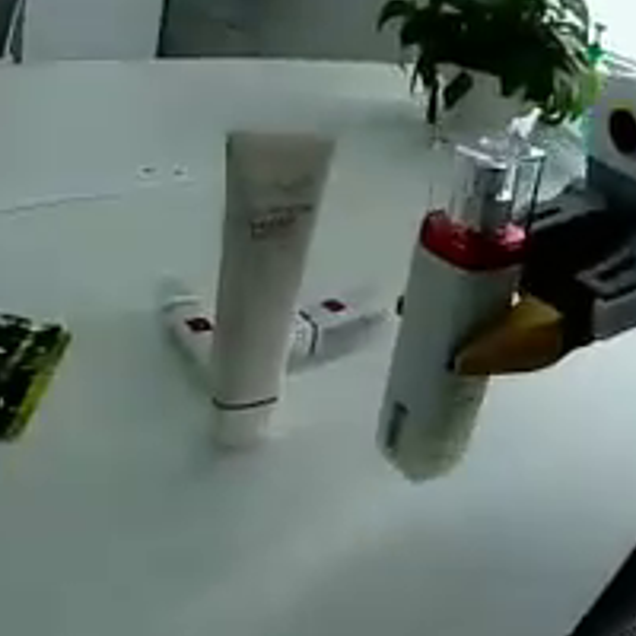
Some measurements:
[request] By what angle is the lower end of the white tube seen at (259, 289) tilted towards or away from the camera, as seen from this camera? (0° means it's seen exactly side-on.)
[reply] 29° away
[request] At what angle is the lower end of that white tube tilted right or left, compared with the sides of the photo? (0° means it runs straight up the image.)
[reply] 10° left
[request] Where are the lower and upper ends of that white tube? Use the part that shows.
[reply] (231, 450) and (287, 128)
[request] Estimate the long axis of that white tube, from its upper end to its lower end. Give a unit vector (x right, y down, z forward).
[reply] [-0.19, 0.86, 0.48]
